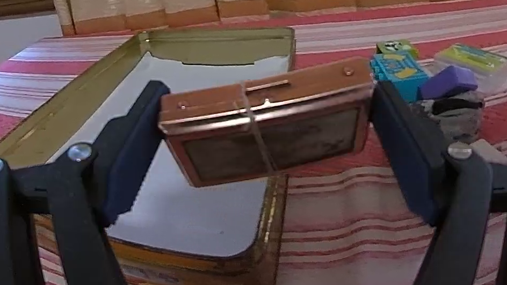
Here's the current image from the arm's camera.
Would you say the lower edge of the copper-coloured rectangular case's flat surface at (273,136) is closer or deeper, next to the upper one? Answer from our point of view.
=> deeper
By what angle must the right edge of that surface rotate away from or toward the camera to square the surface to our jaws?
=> turn it toward the camera by 10 deg
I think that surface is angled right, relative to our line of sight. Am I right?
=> yes
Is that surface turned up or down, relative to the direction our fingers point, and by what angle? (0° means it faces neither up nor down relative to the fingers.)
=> down by 9 deg
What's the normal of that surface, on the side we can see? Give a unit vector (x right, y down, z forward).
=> (0.14, 0.75, -0.65)
